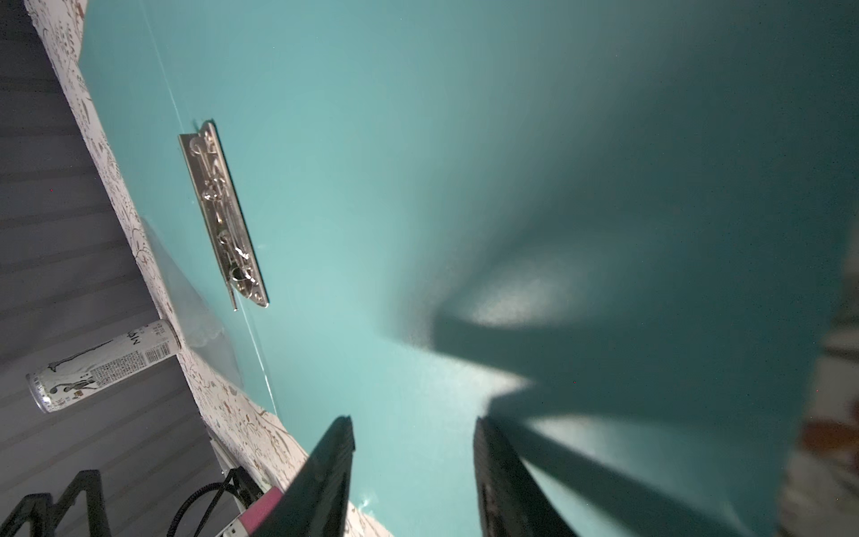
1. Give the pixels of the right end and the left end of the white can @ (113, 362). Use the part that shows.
(175, 333) and (34, 399)
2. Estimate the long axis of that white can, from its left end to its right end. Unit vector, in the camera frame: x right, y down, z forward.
(0.55, -0.36, 0.75)
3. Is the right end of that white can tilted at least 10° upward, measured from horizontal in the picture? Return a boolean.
True
